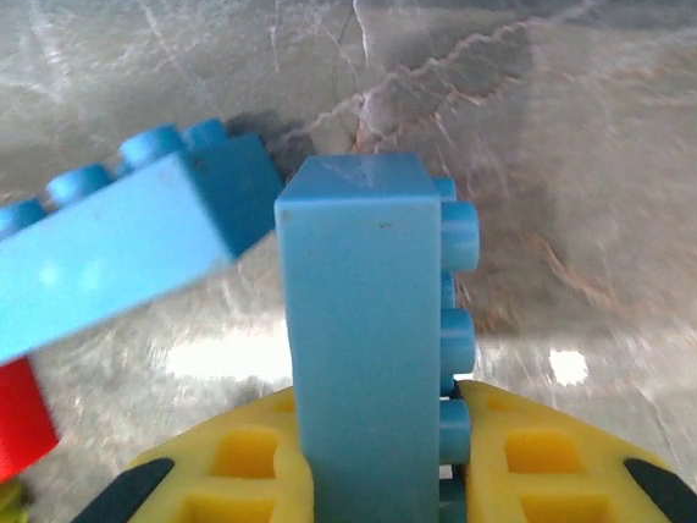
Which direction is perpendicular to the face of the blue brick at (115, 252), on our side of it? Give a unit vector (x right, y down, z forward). x=-0.21, y=0.34, z=-0.92
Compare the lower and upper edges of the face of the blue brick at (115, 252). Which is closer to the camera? upper
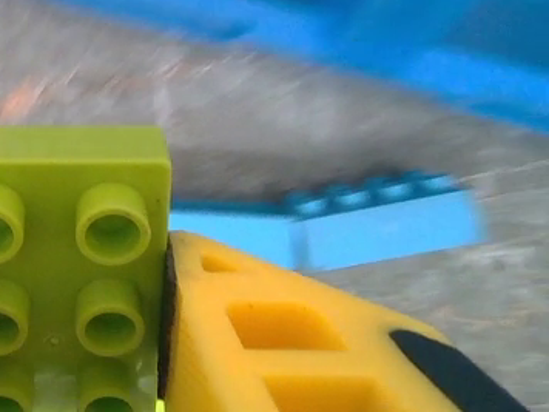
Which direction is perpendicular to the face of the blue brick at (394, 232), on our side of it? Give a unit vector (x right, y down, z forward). x=0.26, y=0.15, z=-0.95
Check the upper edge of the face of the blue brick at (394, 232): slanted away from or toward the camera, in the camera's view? toward
